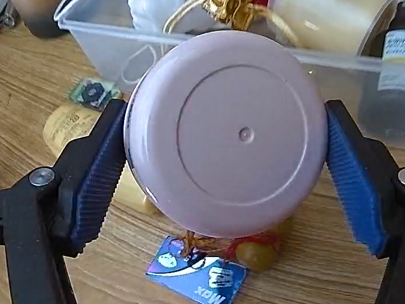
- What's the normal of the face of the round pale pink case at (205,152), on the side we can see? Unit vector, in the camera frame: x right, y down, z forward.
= [0.23, 0.07, -0.97]
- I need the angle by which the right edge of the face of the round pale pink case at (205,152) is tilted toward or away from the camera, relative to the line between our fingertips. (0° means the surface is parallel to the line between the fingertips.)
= Away from the camera by 16°.
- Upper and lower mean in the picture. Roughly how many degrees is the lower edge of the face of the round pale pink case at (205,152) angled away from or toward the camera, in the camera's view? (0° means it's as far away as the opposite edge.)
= Away from the camera by 4°.
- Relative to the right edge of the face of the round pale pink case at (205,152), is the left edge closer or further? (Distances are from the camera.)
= Closer.
